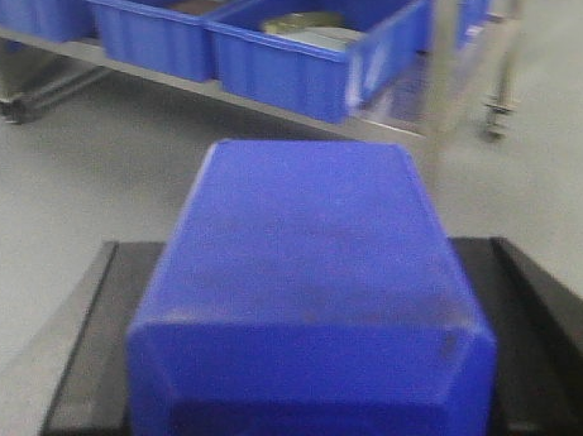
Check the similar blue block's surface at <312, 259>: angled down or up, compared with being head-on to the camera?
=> Up
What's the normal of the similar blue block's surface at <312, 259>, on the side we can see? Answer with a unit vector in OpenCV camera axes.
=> [-0.01, -0.88, -0.48]
